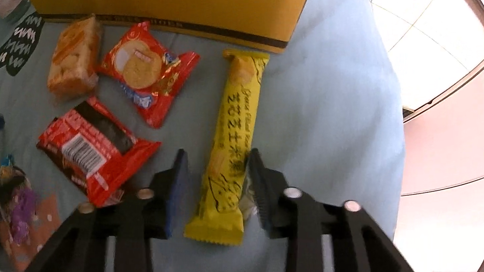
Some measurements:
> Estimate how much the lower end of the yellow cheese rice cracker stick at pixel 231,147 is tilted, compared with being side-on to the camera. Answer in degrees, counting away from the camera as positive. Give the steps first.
Ends: lower 210,242; upper 248,50
Axis, upper to lower (right, down, forward): x=-0.17, y=0.96, z=-0.23
Result: -12
